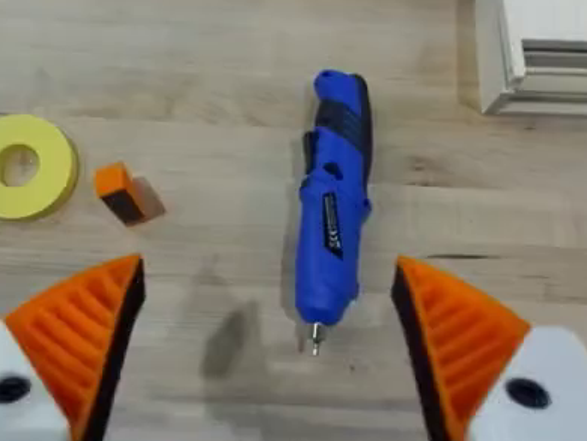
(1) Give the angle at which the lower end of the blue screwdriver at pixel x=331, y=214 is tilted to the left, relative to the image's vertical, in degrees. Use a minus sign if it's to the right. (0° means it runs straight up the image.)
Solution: 6
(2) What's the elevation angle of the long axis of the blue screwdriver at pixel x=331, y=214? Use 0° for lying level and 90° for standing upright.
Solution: 2 degrees
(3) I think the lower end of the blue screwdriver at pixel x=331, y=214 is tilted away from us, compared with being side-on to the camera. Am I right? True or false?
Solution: false
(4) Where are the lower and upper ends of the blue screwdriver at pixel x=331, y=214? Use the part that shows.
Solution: x=317, y=354 and x=346, y=70
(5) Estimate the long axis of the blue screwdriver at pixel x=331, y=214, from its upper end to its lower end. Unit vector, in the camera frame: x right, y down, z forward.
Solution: x=-0.11, y=0.95, z=-0.28
